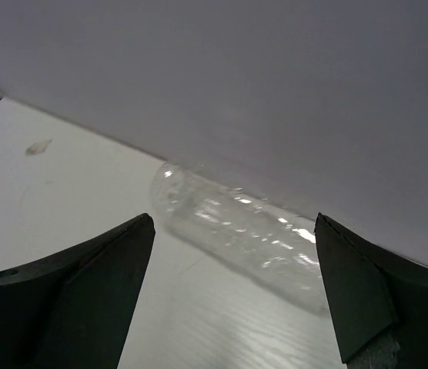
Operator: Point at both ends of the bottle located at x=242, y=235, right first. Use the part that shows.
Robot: x=338, y=291 and x=151, y=180
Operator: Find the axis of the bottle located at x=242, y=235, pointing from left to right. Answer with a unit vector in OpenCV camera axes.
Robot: (0.76, 0.41, -0.51)
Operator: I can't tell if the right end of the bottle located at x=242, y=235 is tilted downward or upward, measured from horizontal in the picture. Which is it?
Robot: Down.
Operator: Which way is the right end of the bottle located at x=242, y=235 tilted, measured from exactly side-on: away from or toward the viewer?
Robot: Toward.
